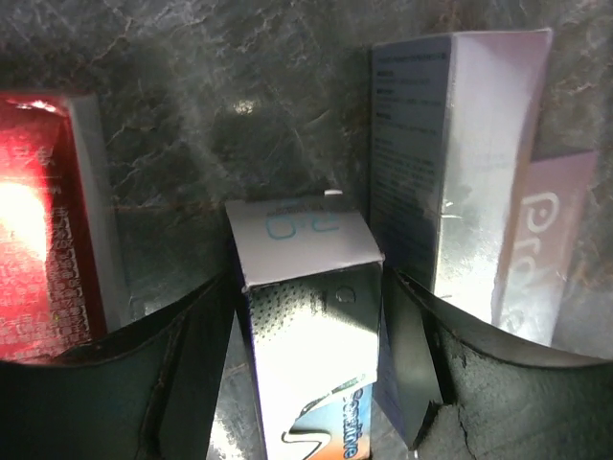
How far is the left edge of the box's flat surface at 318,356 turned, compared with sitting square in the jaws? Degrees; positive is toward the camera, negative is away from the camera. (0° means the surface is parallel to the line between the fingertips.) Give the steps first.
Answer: Normal (right, down, forward): (0.34, 0.36, -0.87)
Line between the fingertips: (1.00, -0.01, -0.02)
Result: 21
